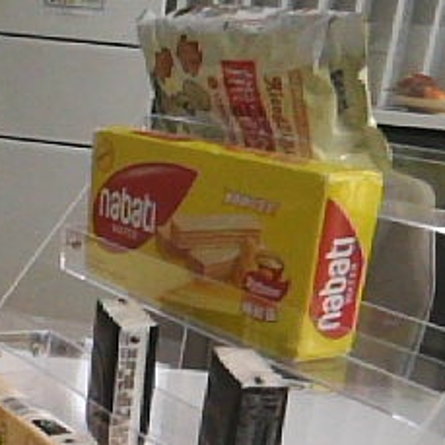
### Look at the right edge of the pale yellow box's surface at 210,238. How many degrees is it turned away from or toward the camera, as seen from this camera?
toward the camera by 49 degrees

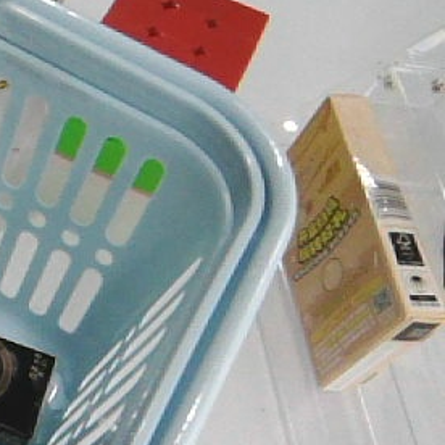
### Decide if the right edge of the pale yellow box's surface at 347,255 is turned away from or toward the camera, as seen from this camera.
toward the camera

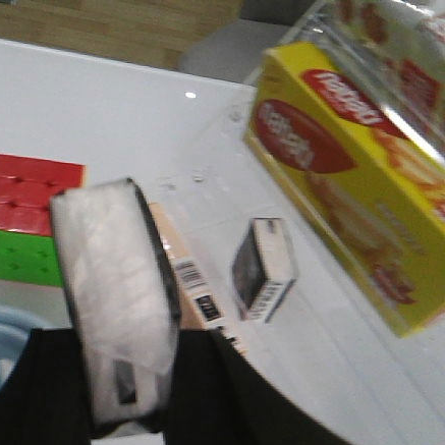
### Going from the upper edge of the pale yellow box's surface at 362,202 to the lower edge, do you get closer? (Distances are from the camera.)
nope

